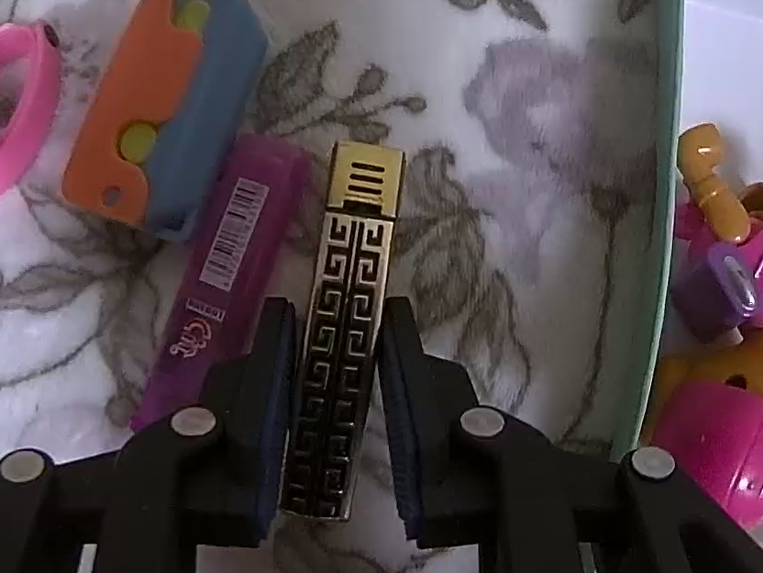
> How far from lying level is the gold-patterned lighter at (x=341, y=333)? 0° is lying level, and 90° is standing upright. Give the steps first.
Ends: upper (x=369, y=144); lower (x=310, y=520)
Axis, lower to upper (right, down, forward): x=0.14, y=-0.99, z=0.04
Up: x=-0.11, y=-0.11, z=-0.99
Result: 3°.
